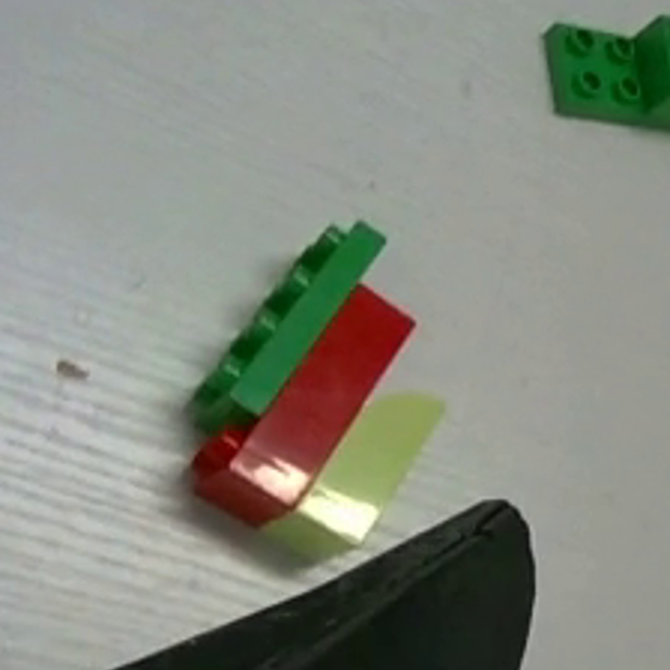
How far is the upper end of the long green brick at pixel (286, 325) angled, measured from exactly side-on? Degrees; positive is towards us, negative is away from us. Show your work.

Ends: upper (362, 221); lower (207, 433)
Axis, lower to upper (right, down, forward): (0.50, -0.77, 0.40)
Result: -23

